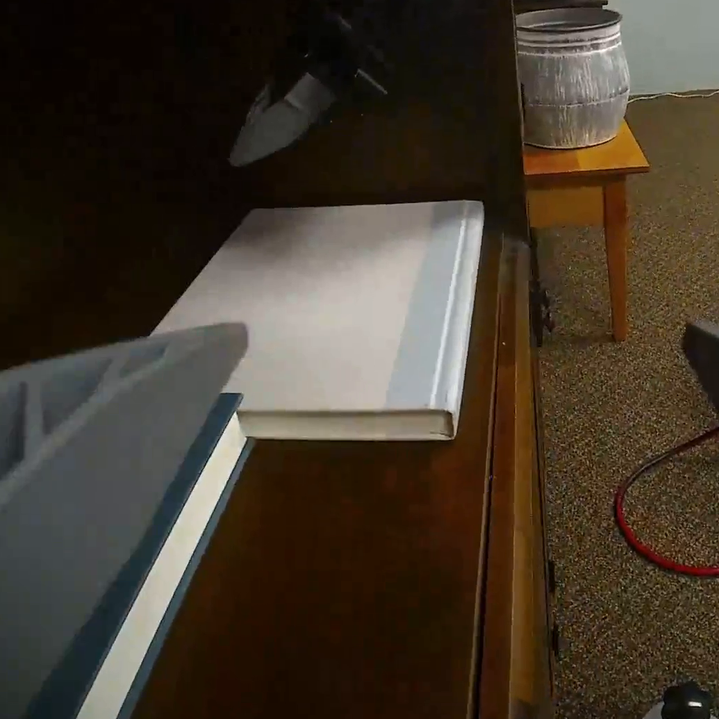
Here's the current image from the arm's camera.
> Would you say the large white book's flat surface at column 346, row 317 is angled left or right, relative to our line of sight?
left
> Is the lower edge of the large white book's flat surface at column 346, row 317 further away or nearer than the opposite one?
nearer
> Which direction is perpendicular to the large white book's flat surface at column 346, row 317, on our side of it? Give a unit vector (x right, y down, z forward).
(-0.16, -0.78, -0.60)
